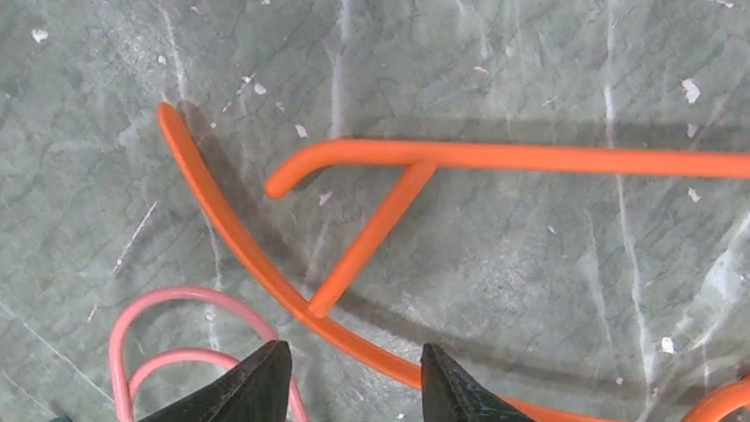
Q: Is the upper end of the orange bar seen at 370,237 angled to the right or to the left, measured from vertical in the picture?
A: to the right
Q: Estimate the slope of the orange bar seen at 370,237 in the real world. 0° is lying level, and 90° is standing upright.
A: 2 deg
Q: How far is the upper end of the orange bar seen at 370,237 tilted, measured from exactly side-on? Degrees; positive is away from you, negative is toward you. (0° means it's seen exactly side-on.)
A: -14
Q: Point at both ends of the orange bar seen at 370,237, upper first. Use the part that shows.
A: 428,159 and 313,314
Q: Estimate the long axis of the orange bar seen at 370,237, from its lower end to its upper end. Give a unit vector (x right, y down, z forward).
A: [0.58, -0.79, -0.19]
